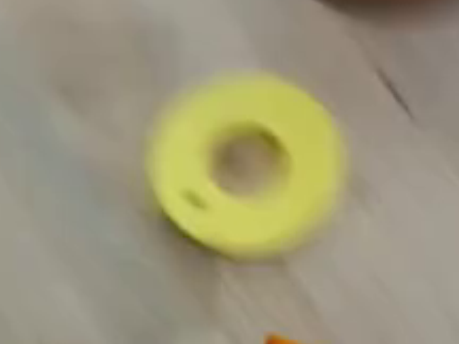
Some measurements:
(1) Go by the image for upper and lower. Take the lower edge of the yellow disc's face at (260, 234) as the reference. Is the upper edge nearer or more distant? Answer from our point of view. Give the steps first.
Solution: Normal (right, down, forward): (0.13, -0.33, -0.93)
Result: more distant
